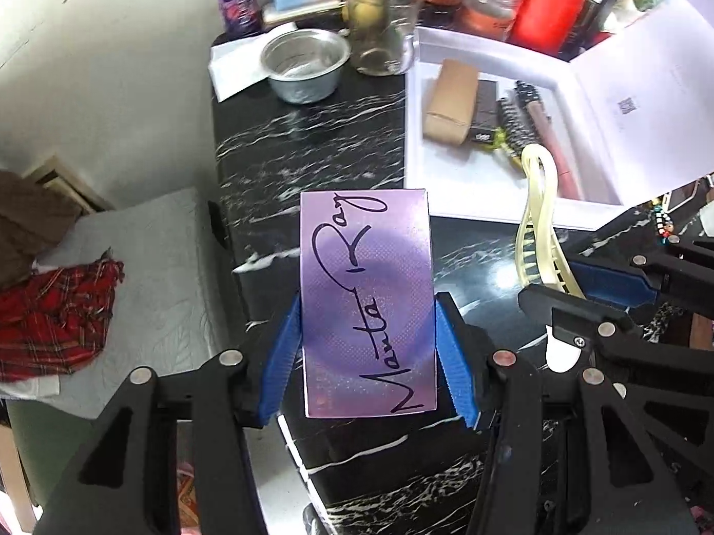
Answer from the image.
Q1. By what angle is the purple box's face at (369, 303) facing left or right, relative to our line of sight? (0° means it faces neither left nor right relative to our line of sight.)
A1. 3 deg right

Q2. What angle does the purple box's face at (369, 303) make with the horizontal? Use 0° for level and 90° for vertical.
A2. 10 deg

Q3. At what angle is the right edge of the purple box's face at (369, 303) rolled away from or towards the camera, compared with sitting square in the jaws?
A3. 2 deg away

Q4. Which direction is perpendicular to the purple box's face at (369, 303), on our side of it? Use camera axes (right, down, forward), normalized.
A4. x=0.02, y=-0.09, z=-1.00

